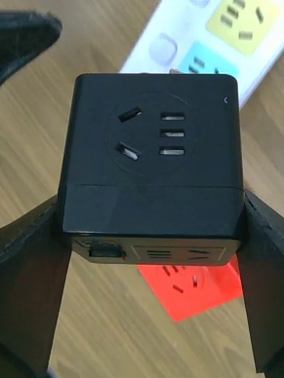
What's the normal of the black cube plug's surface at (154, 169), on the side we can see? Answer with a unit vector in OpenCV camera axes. [-0.10, -0.29, -0.95]
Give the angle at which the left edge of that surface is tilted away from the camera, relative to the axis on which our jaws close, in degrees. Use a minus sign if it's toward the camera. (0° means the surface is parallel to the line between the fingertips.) 1
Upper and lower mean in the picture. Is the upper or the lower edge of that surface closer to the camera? Lower
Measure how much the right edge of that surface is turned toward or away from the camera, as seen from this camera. Toward by 4 degrees
